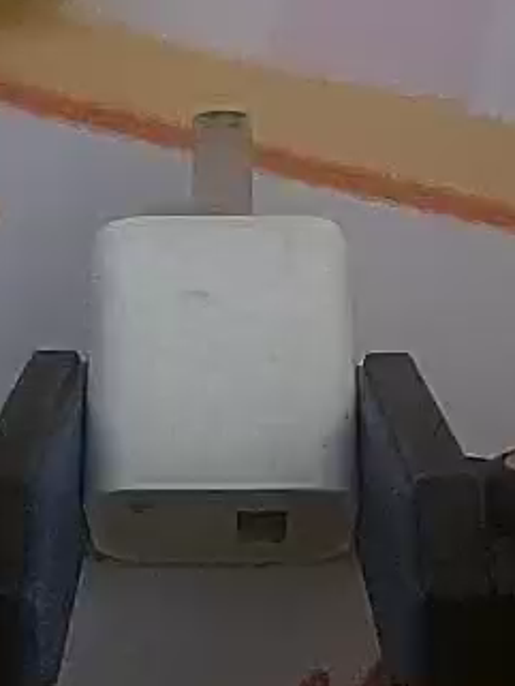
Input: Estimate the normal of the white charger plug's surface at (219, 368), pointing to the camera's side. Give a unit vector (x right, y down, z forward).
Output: x=0.04, y=-0.40, z=-0.91
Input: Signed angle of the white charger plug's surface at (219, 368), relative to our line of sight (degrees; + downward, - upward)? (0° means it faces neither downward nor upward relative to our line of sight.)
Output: -23
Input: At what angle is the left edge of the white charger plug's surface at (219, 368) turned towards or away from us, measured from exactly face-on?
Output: 1 degree towards
